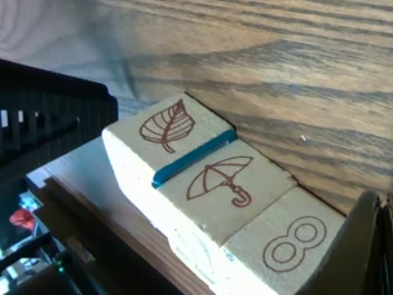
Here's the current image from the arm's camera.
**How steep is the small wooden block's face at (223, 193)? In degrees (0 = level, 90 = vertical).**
90 degrees.

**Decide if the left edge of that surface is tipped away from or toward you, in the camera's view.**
Away.

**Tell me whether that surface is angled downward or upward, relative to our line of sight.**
Up.

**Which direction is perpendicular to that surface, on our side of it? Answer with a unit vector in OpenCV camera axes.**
x=-0.13, y=-0.73, z=-0.67

